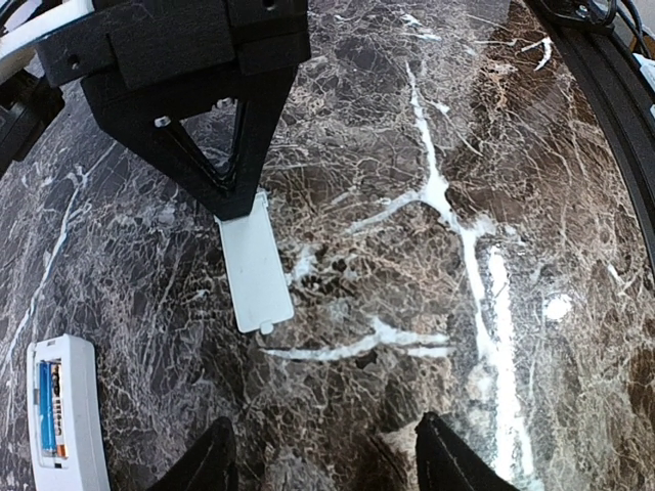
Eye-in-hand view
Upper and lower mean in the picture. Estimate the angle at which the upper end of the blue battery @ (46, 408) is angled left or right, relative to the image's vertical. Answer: left by 3°
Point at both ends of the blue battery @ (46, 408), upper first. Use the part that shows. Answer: (45, 362) and (50, 454)
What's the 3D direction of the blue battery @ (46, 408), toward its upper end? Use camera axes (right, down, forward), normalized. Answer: (-0.24, -0.85, 0.47)
